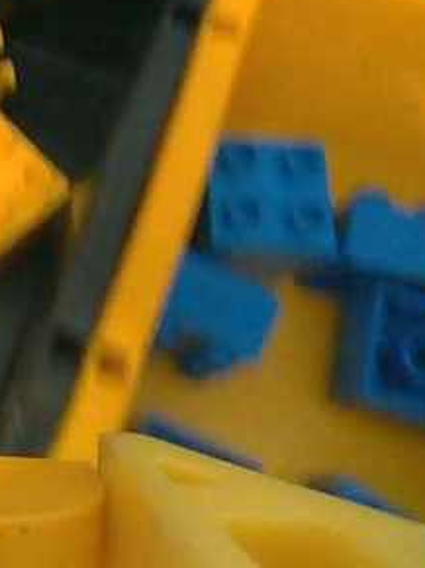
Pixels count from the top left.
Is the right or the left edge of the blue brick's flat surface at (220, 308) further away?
right
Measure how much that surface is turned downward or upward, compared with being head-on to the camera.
up by 10 degrees
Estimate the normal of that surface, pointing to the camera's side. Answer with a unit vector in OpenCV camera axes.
x=0.35, y=-0.19, z=-0.92
